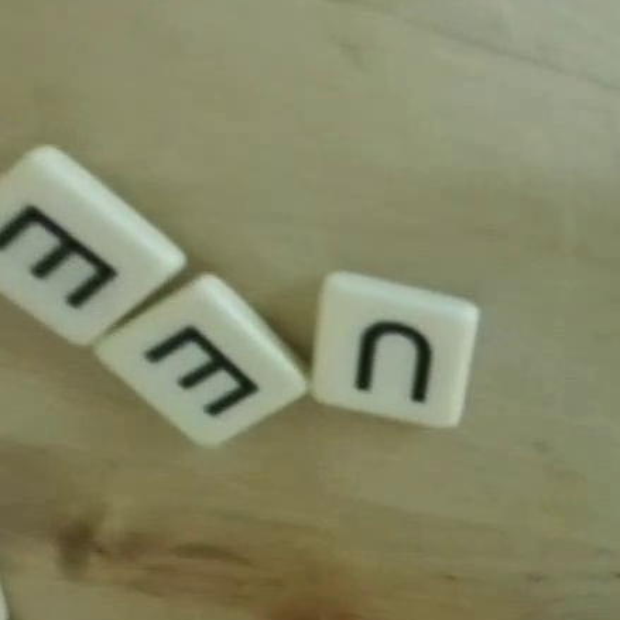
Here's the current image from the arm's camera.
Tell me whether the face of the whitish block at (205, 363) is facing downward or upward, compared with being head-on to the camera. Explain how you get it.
Normal (right, down, forward): [-0.29, 0.40, -0.87]
Result: Downward
